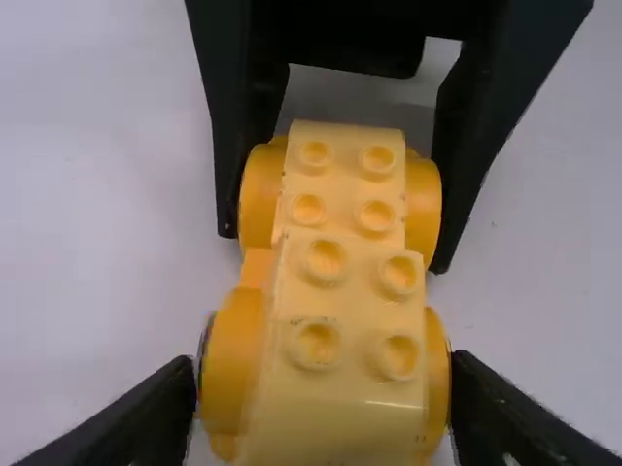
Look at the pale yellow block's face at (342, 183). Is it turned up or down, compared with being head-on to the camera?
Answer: Up.
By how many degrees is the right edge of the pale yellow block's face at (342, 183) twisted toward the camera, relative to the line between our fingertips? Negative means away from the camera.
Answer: -4
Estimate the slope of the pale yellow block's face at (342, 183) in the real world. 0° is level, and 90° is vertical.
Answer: 2°.
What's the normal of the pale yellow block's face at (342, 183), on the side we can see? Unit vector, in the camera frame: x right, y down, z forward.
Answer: [0.05, -0.44, -0.89]
